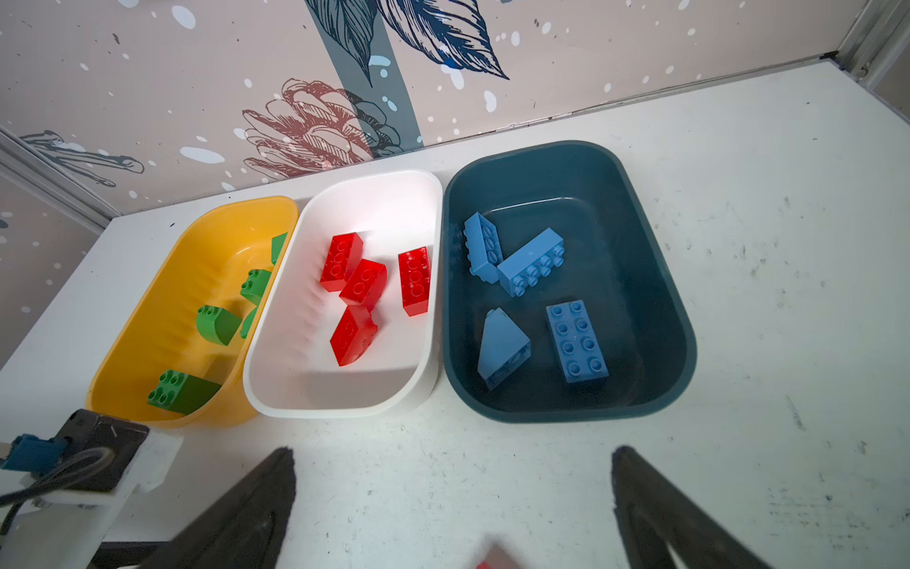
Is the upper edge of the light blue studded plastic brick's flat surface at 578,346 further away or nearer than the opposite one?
further away
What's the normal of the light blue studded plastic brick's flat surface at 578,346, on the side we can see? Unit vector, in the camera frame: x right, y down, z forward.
[-0.21, -0.52, -0.83]
